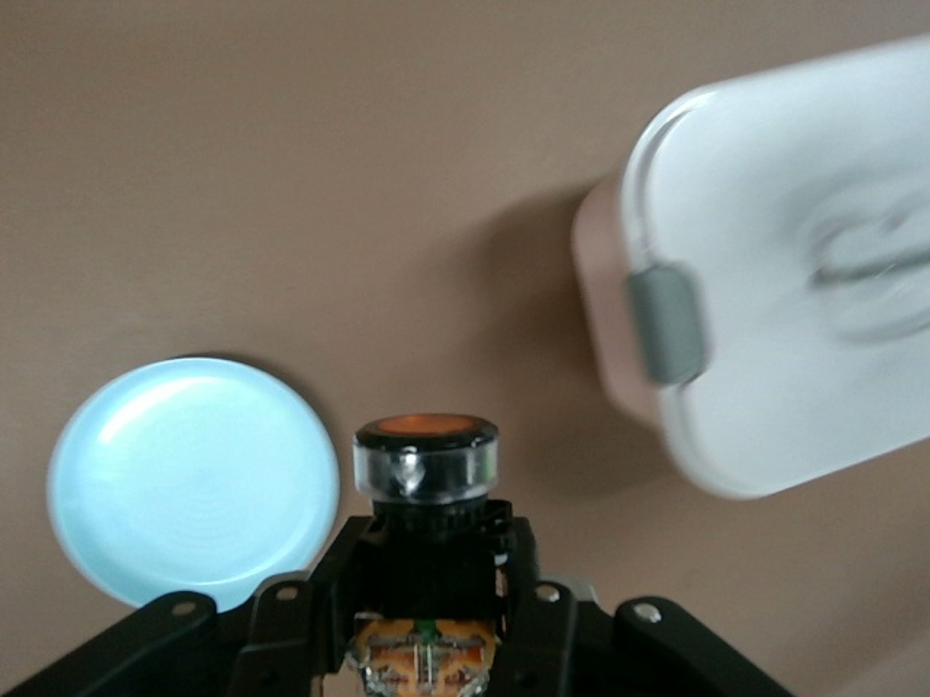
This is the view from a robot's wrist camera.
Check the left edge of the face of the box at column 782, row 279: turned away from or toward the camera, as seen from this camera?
Toward

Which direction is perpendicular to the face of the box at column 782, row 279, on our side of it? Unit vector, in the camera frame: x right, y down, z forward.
[0.22, 0.08, -0.97]

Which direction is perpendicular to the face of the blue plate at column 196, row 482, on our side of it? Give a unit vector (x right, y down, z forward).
[0.22, 0.10, -0.97]

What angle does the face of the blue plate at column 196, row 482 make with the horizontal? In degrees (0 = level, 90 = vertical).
1°

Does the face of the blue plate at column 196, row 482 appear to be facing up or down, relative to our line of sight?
Down

